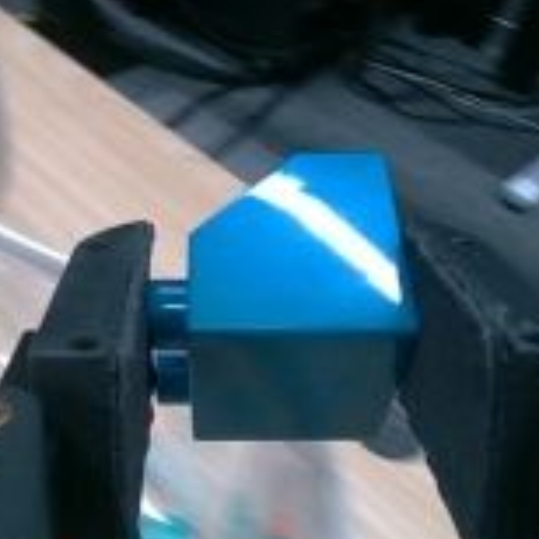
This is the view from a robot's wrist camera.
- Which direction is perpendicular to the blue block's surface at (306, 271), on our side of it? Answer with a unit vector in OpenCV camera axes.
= [0.09, -0.55, -0.83]
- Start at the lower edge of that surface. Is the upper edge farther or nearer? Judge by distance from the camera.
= farther
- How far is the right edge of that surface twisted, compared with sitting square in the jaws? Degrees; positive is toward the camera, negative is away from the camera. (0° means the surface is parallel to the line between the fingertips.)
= -1
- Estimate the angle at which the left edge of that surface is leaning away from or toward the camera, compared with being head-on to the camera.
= 9° toward the camera
